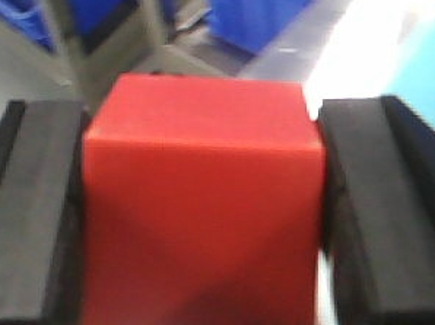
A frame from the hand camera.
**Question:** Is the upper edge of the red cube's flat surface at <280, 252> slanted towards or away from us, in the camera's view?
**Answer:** Towards us

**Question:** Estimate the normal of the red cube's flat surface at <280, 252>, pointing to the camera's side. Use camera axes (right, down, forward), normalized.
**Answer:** x=0.01, y=0.60, z=-0.80

